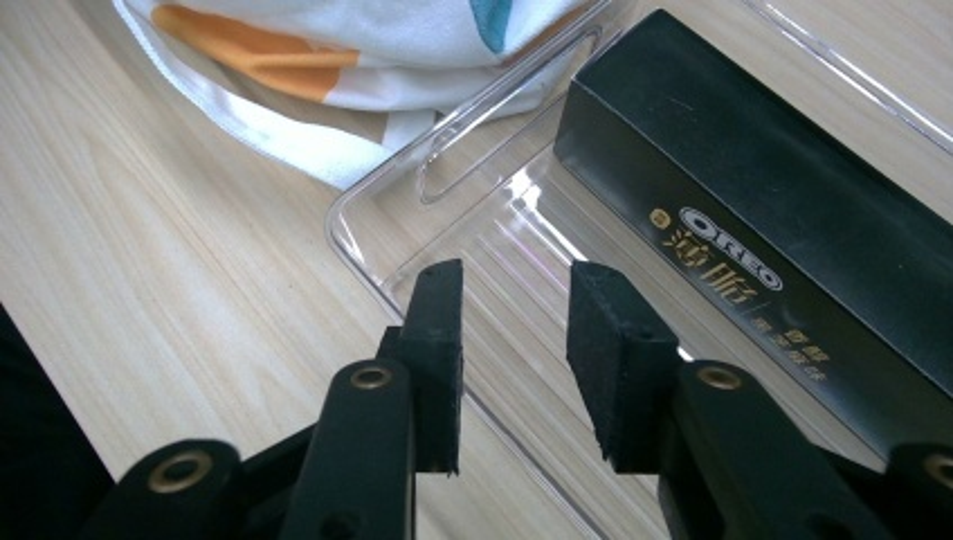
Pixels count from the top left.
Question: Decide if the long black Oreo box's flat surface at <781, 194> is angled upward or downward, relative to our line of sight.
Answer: upward

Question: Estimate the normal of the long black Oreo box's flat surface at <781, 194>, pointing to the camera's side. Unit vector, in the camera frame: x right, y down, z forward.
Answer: x=-0.03, y=-0.28, z=-0.96

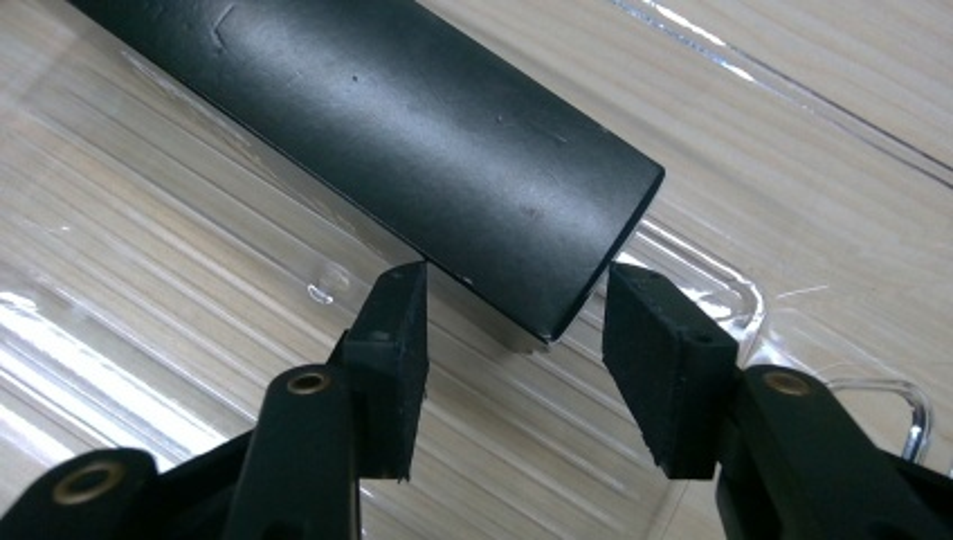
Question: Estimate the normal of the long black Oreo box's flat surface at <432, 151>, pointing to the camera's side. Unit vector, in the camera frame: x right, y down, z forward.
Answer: x=0.02, y=-0.17, z=-0.99

